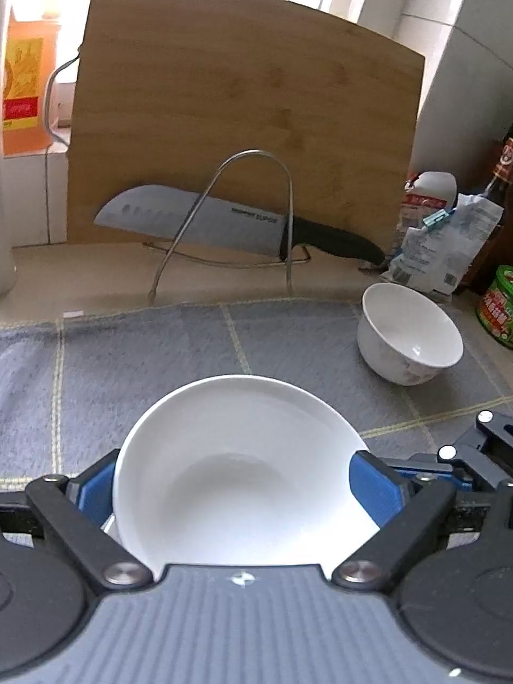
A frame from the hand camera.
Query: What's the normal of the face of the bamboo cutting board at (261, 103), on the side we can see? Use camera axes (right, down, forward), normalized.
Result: (0.39, 0.45, -0.80)
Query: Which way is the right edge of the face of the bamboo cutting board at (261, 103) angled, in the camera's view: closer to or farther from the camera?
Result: Farther
